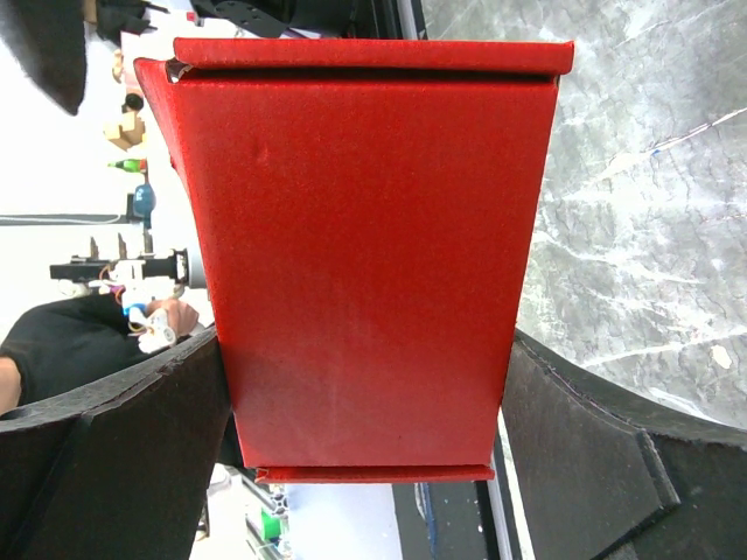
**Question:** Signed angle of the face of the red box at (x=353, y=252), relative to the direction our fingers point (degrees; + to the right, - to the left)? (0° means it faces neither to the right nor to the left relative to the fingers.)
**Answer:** 2

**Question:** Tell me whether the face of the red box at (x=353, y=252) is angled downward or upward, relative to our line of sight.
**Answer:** Downward

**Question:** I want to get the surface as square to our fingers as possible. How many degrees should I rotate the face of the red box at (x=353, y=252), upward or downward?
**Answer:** Turn it 22° downward

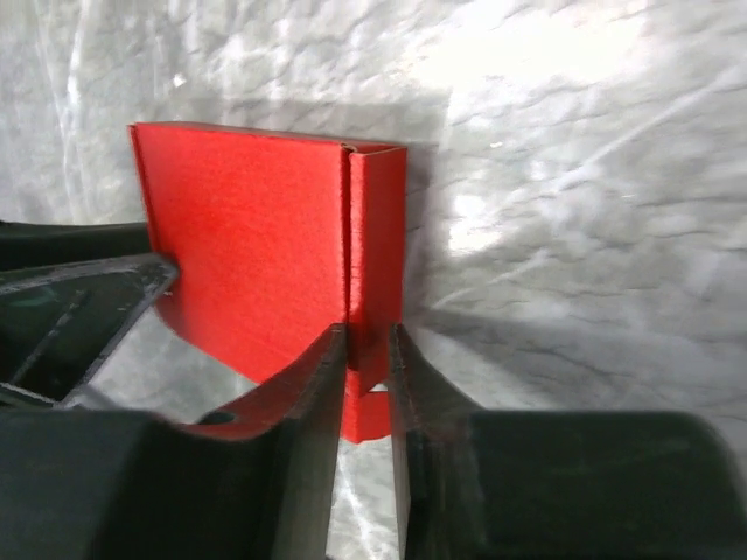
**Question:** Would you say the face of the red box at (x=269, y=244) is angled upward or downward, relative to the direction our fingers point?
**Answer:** Upward

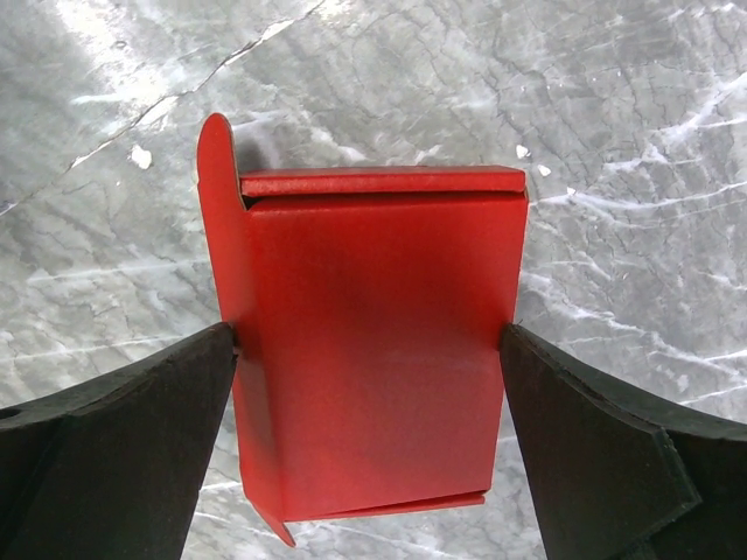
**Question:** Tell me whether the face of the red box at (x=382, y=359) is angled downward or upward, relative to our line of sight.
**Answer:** Downward

